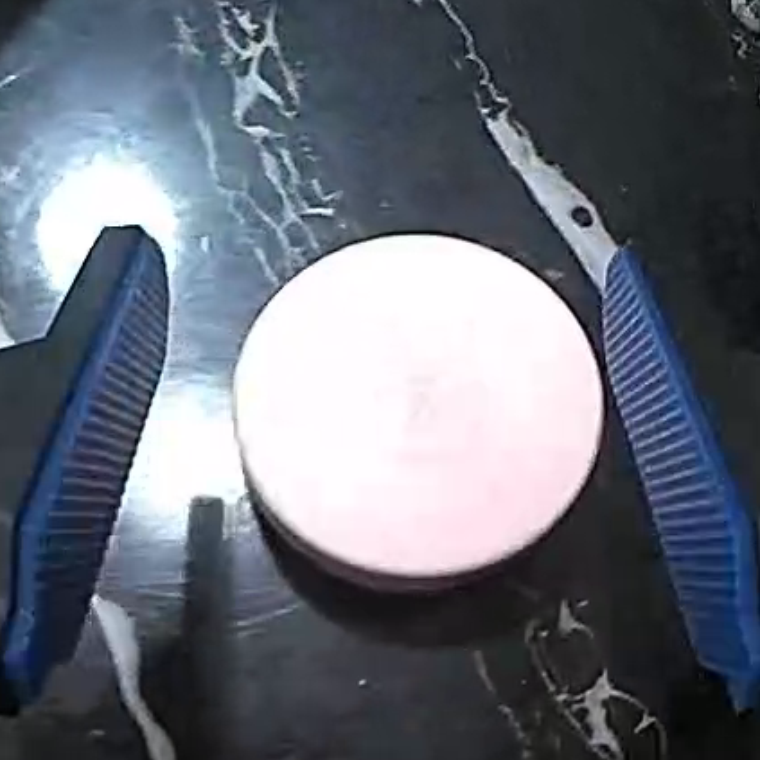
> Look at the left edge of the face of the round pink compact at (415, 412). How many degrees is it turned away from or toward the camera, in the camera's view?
toward the camera by 4 degrees
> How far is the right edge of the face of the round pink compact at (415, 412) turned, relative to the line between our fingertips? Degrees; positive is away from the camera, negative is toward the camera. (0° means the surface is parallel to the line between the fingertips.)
1
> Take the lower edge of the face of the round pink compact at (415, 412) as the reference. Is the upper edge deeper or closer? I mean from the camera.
deeper
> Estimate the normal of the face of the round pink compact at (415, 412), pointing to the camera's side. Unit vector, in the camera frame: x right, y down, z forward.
[0.04, -0.30, -0.95]
